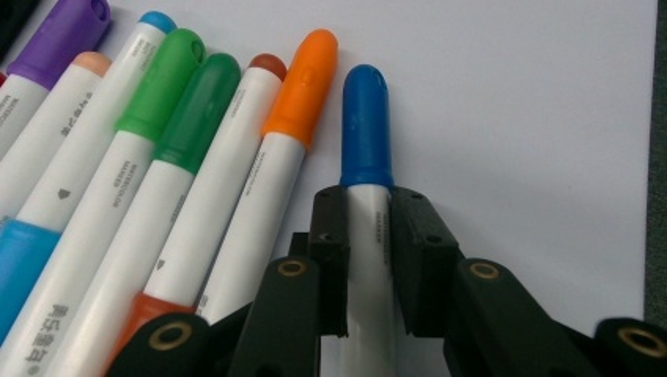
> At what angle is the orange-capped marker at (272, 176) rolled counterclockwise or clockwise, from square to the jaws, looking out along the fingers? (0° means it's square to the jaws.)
CW by 19°.
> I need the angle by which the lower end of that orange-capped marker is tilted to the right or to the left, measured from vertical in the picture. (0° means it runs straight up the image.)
Left by 20°.
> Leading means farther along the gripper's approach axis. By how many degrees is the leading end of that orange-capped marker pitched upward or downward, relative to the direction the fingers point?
Up by 54°.
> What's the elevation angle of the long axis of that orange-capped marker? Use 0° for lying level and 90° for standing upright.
0°.
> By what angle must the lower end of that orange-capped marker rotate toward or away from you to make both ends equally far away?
Turn it away from me by 20°.
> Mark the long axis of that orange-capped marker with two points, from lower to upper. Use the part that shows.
(219, 325) and (325, 30)
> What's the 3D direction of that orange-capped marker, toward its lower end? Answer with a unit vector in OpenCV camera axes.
(-0.27, 0.91, -0.30)
